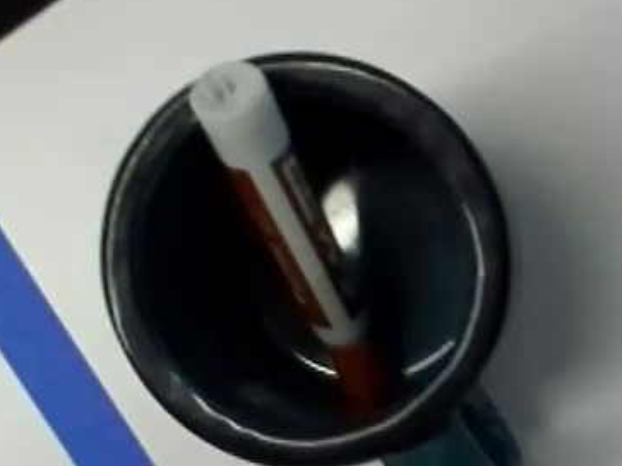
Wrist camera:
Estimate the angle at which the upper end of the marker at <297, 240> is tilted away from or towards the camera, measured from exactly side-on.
45 deg towards the camera
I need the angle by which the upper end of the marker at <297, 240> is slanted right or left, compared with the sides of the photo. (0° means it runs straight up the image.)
25 deg left
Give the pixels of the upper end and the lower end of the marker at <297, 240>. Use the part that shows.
<216, 66> and <371, 402>
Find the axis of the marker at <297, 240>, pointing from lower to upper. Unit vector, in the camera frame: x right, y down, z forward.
[-0.29, -0.66, -0.69]
